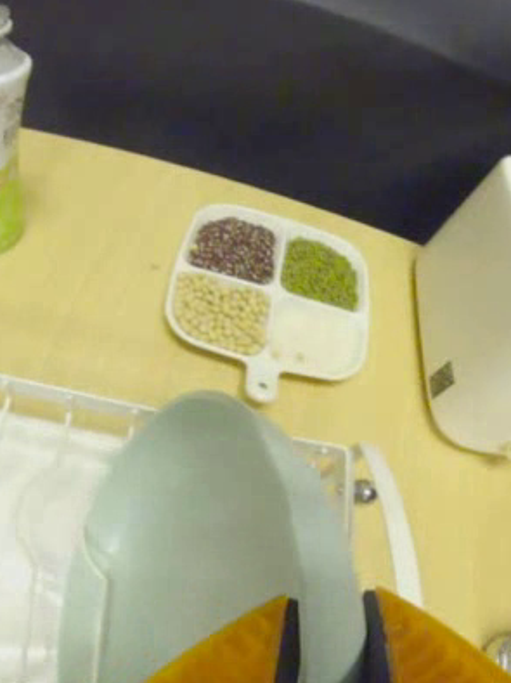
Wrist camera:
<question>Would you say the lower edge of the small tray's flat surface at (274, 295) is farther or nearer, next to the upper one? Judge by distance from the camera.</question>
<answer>nearer</answer>
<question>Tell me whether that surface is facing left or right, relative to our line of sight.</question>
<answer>right</answer>
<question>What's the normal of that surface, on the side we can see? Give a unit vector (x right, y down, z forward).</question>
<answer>(0.32, -0.53, -0.78)</answer>
